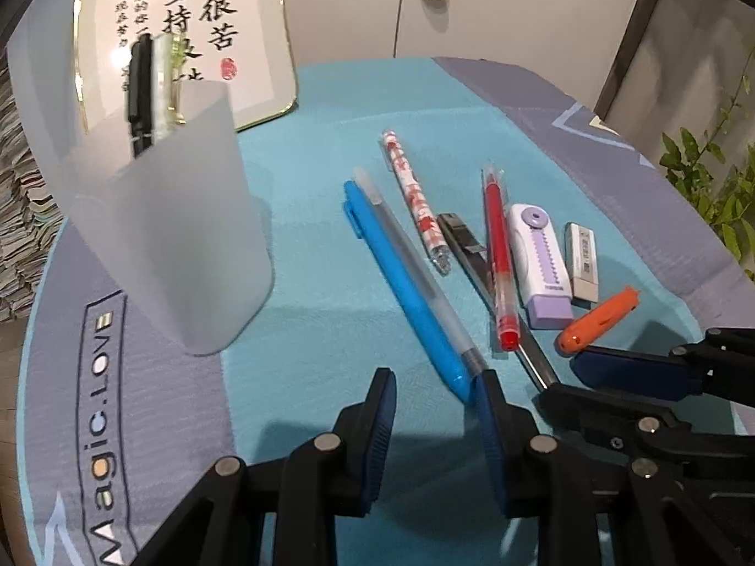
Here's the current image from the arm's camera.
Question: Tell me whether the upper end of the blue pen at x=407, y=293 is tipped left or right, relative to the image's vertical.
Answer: Left.

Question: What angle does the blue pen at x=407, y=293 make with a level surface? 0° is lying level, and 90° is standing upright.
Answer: 0 degrees.

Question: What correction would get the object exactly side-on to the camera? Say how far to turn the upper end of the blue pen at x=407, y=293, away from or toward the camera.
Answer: Turn it 34 degrees toward the camera.

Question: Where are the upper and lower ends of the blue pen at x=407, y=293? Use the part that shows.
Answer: x=345, y=182 and x=471, y=402

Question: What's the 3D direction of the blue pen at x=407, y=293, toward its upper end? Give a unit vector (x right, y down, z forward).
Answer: [-0.39, -0.74, 0.54]

